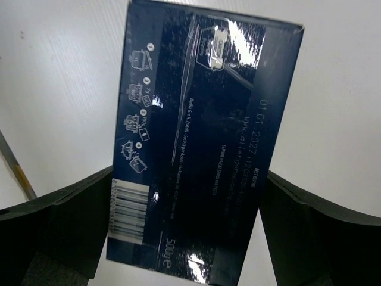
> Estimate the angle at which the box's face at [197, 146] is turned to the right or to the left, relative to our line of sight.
to the left by 4°
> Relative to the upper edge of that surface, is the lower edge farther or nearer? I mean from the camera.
farther
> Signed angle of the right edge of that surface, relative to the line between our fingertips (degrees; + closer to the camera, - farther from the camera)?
4
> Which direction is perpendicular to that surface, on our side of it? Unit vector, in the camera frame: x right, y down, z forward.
[-0.10, 0.22, -0.97]
